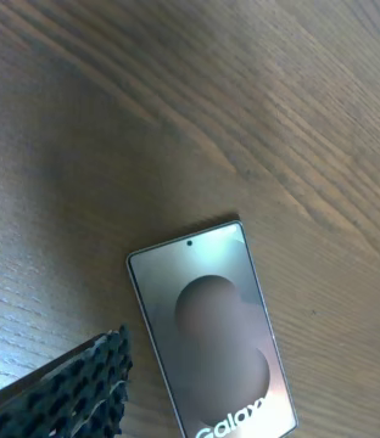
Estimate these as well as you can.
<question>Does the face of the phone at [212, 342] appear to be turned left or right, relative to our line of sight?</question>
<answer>Right</answer>
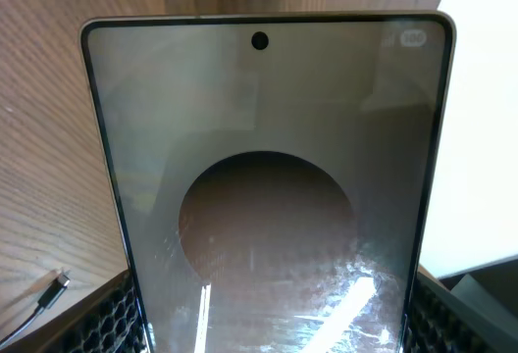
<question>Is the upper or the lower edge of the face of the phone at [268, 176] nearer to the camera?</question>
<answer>Upper</answer>
